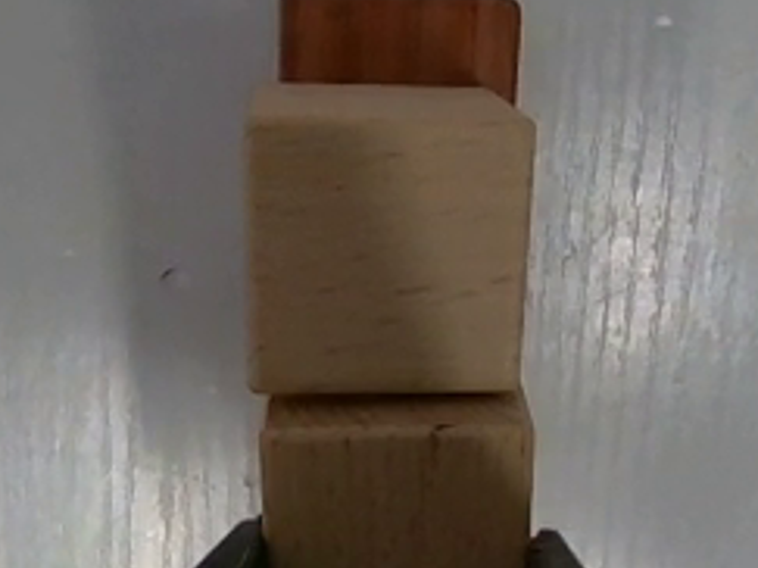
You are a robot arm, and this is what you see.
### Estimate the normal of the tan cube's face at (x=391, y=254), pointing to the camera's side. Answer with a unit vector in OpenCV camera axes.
x=0.05, y=0.29, z=-0.95

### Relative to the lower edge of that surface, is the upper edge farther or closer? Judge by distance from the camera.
closer

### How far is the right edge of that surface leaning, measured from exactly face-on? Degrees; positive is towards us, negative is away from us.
-4

